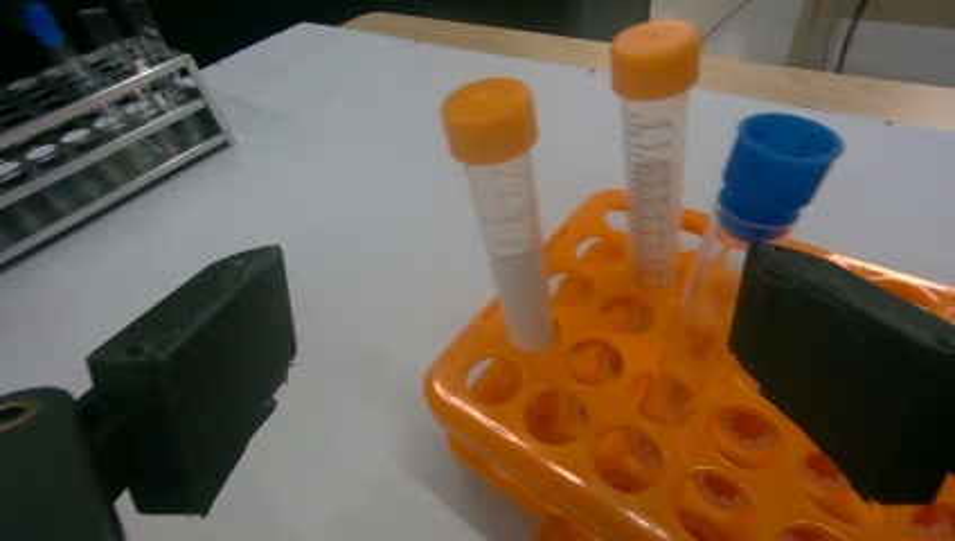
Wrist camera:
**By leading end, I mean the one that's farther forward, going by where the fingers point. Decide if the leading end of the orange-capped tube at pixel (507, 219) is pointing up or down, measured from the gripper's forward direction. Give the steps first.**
Ends: lower (533, 352); upper (479, 80)
Axis, upper to lower (right, down, forward): [0.19, 0.69, 0.70]
Fingers: [-0.01, -0.29, 0.96]
Result: Down.

